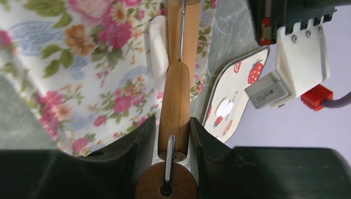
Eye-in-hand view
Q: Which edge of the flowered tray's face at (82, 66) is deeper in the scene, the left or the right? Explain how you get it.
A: Normal (right, down, forward): (0.70, 0.49, -0.52)
Result: right
